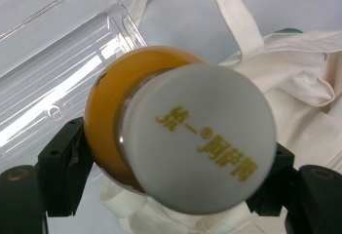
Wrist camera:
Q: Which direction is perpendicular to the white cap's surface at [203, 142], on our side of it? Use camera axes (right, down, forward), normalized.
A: x=0.21, y=0.02, z=-0.98
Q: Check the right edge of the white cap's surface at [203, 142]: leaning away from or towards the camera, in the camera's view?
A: away from the camera
